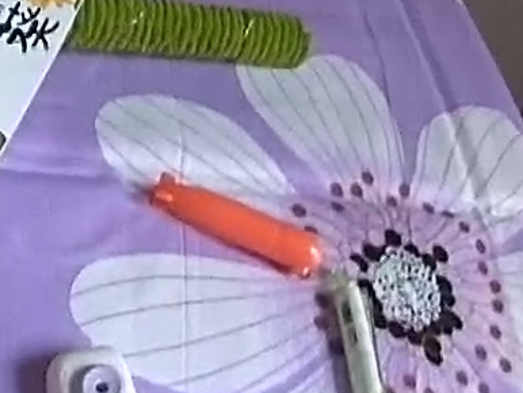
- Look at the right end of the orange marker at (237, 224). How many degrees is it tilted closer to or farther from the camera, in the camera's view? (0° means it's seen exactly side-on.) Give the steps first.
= Ends: right (323, 262); left (150, 187)
Axis, left to right (right, down, forward): x=0.92, y=0.37, z=0.11
Result: Farther from the camera by 6 degrees.
